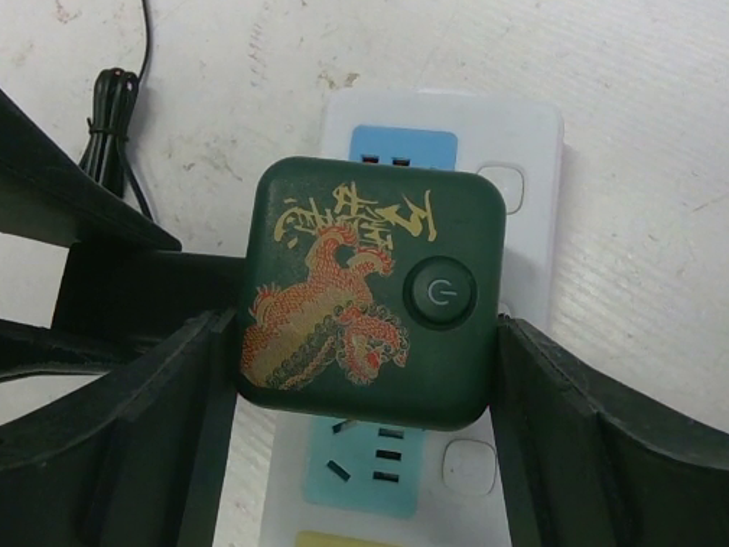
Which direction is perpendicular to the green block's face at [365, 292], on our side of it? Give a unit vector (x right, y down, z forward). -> [-0.09, -0.10, -0.99]
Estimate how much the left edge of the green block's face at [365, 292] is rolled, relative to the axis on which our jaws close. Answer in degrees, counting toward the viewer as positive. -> -5
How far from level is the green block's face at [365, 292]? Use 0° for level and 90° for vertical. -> 13 degrees
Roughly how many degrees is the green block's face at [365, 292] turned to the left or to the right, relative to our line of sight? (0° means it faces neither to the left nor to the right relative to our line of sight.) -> Left by 5 degrees
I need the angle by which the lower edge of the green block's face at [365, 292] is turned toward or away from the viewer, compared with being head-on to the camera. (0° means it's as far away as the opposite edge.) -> Toward by 4 degrees
